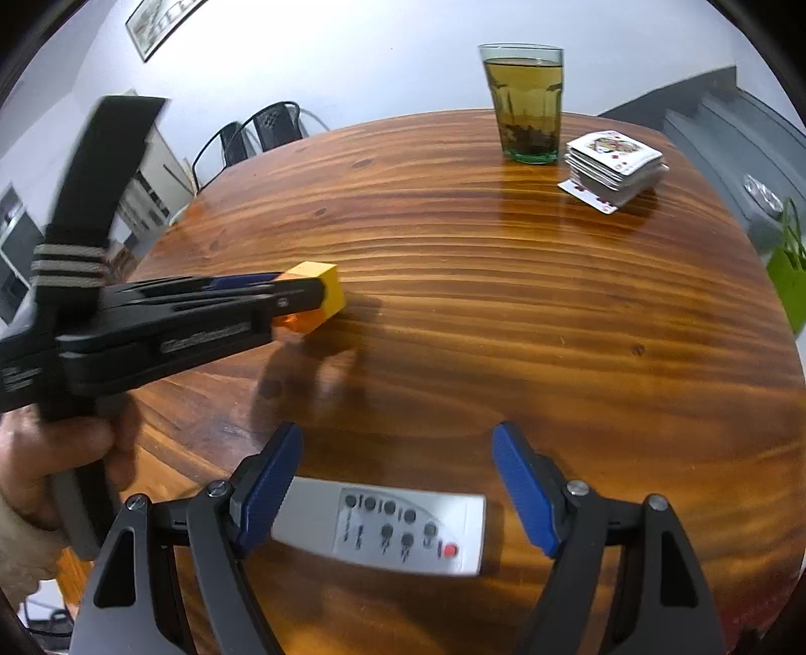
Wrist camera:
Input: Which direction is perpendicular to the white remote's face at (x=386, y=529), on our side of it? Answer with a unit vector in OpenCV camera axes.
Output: (-0.24, -0.55, -0.80)
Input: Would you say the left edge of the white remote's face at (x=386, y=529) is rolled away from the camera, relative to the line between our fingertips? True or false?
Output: True.
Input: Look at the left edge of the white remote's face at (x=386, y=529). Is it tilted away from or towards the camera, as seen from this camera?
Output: Away.
